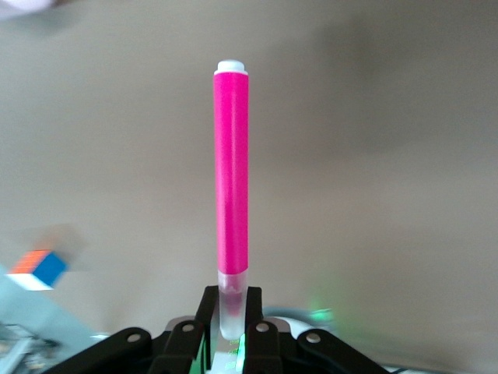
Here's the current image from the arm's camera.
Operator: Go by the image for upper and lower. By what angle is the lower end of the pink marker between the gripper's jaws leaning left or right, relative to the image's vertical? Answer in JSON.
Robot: {"direction": "right", "degrees": 1}
